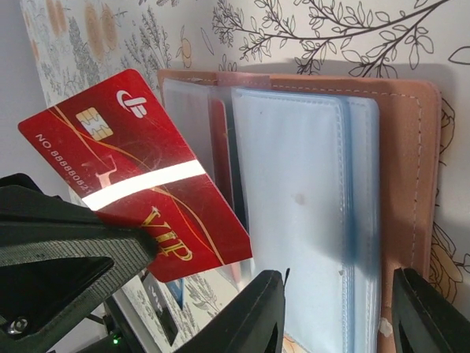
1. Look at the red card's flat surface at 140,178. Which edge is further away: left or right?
the left edge
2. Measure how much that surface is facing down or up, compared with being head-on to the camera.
down by 34 degrees
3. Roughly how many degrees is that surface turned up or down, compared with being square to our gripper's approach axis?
down by 3 degrees
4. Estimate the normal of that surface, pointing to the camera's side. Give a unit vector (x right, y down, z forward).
(-0.25, 0.50, -0.83)
